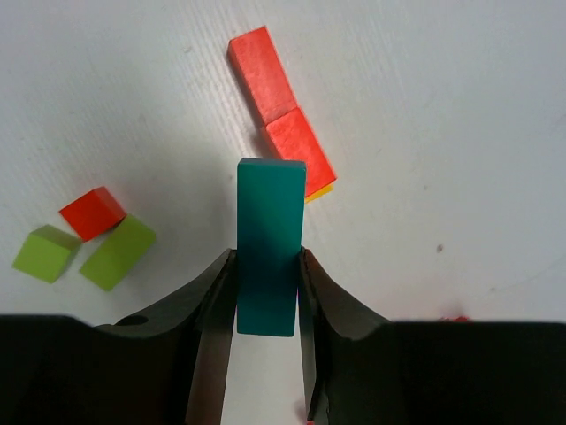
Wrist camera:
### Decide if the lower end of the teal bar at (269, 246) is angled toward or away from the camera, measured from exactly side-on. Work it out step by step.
Ends: lower (264, 335); upper (275, 159)
Axis, upper to lower (right, down, forward): x=-0.07, y=0.95, z=0.30
Result: Away from the camera

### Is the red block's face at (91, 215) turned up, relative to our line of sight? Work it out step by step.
Normal (right, down, forward): x=0.22, y=0.16, z=-0.96
Result: No

